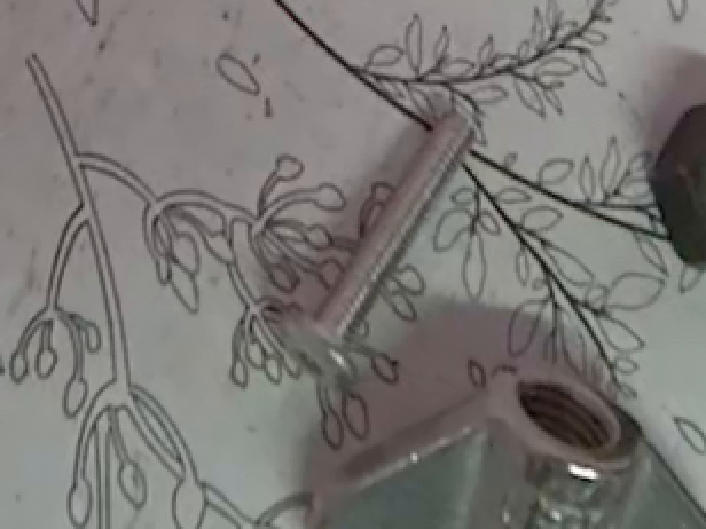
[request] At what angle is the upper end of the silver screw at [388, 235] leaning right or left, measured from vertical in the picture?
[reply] 31 degrees right
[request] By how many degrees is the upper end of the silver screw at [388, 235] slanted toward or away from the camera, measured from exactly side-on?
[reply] 20 degrees away
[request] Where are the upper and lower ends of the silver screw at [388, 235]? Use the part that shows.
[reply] [463, 110] and [308, 366]
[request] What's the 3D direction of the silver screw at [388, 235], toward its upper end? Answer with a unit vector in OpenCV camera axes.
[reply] x=0.56, y=-0.77, z=0.31
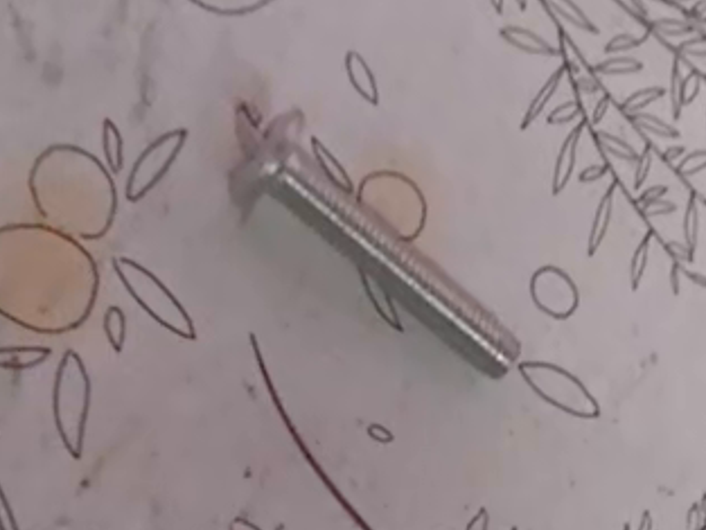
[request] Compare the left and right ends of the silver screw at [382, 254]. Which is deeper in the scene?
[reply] right
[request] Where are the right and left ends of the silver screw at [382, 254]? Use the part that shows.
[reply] [514, 368] and [244, 134]
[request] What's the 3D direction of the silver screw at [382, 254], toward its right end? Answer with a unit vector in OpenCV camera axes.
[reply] x=0.78, y=0.61, z=0.15
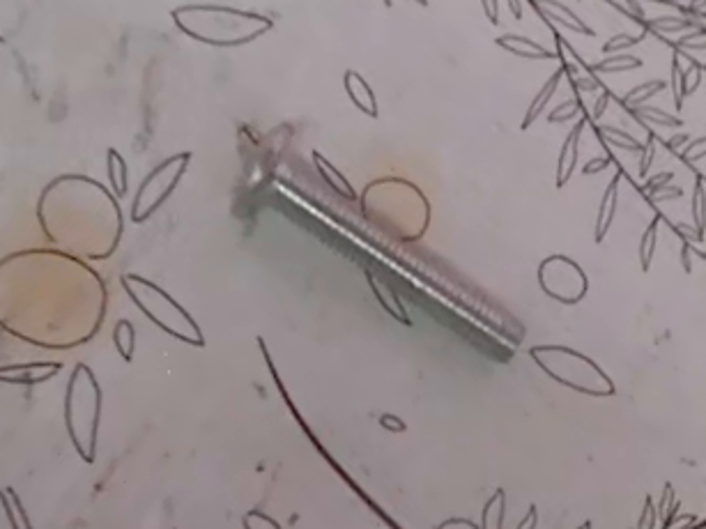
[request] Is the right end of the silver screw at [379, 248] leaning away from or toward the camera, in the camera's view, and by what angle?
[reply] 0 degrees
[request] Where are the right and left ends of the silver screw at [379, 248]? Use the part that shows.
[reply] [520, 346] and [229, 145]
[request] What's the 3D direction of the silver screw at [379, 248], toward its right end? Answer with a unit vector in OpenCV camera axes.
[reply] x=0.84, y=0.54, z=-0.01
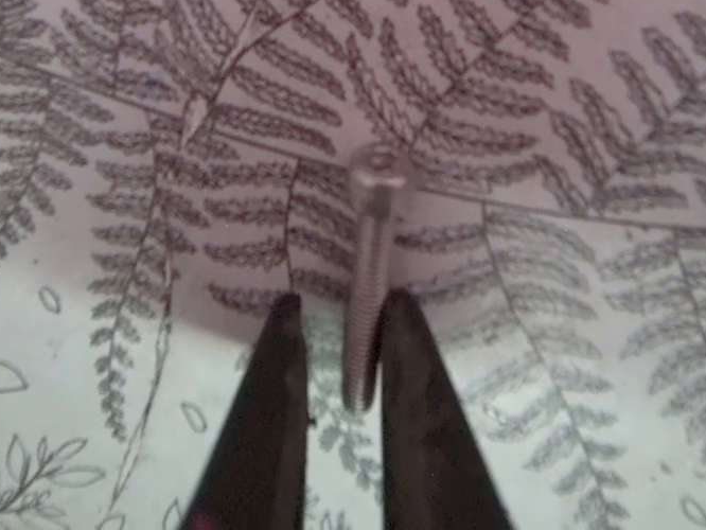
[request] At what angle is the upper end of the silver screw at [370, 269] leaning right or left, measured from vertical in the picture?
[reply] 6 degrees right
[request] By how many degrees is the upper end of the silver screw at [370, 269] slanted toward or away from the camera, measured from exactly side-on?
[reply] 36 degrees toward
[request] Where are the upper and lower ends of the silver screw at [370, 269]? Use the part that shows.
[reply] [383, 144] and [355, 411]
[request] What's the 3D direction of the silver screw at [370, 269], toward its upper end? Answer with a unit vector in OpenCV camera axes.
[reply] x=0.09, y=-0.81, z=-0.58
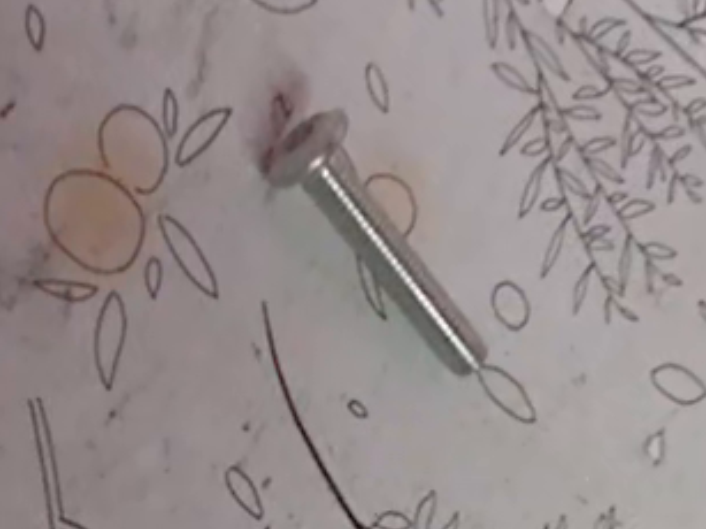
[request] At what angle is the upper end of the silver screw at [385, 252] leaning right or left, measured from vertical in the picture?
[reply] 37 degrees left
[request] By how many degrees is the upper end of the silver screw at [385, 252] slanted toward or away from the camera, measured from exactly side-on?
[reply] 22 degrees toward
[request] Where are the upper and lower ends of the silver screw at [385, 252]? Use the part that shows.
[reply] [291, 129] and [478, 374]
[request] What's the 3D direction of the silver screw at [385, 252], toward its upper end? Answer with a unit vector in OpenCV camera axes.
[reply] x=-0.60, y=-0.72, z=-0.36
